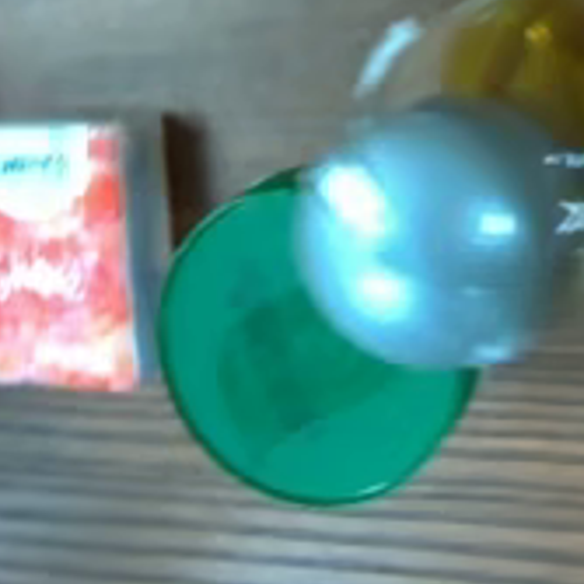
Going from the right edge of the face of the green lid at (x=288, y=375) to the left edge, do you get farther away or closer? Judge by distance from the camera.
Farther away
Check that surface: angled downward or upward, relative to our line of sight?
Down
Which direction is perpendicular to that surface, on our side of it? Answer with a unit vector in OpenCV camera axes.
[-0.37, 0.28, -0.89]
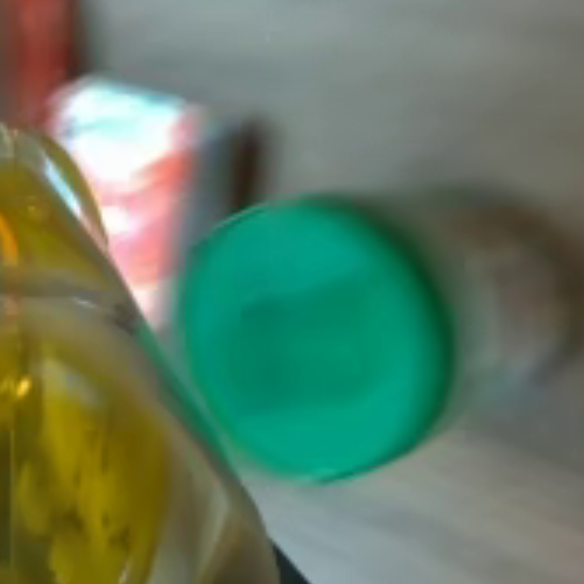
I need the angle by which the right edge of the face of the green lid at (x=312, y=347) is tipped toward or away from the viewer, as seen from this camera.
Toward by 28°
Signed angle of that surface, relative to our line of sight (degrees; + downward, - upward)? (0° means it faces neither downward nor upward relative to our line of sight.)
13
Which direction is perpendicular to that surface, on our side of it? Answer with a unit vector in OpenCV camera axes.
[-0.48, 0.15, -0.86]
